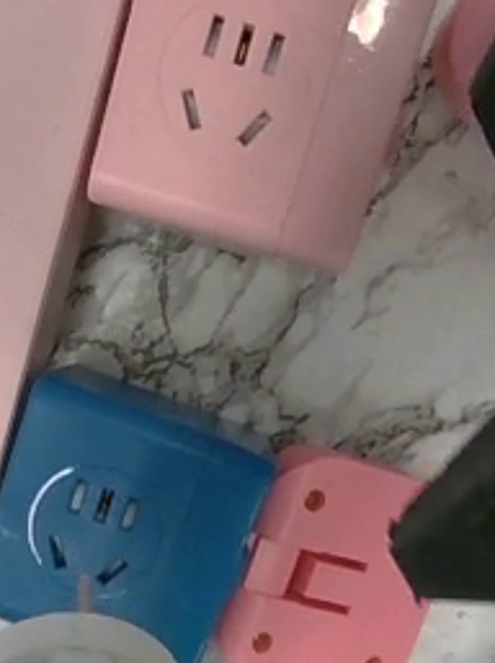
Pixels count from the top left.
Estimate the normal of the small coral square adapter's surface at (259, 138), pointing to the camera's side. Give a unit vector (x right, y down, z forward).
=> [-0.01, 0.02, -1.00]
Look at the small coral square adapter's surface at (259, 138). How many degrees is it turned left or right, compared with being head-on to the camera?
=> 0 degrees
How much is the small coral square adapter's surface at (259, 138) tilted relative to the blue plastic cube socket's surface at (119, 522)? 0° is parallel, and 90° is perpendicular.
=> 1 degree
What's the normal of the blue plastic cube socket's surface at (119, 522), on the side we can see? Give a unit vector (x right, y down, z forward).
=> [0.00, 0.01, -1.00]
